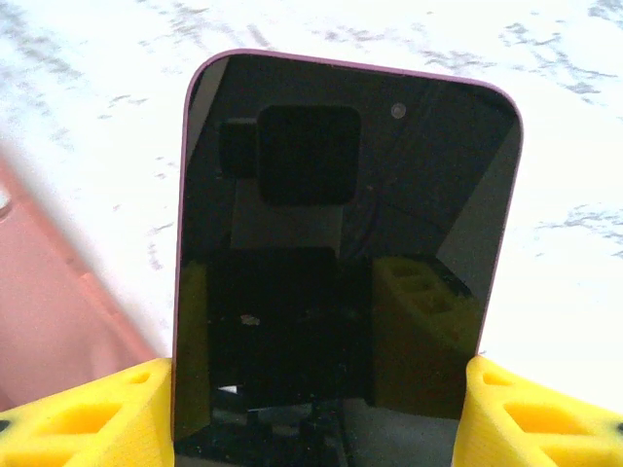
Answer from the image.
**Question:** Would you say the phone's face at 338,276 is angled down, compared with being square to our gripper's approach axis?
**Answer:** nope

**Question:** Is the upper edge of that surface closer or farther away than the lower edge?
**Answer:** closer

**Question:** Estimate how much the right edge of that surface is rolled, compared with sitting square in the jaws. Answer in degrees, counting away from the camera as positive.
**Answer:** 3

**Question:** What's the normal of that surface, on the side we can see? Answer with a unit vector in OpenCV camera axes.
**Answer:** x=0.04, y=0.21, z=-0.98

